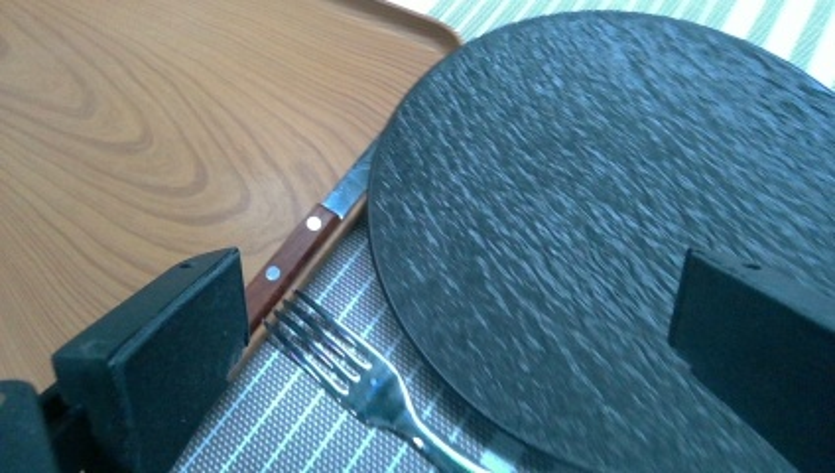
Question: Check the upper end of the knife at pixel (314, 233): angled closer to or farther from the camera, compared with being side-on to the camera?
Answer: farther from the camera

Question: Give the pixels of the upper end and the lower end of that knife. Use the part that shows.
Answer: (385, 149) and (238, 323)

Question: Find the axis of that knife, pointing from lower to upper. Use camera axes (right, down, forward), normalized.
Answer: x=0.54, y=-0.75, z=0.37

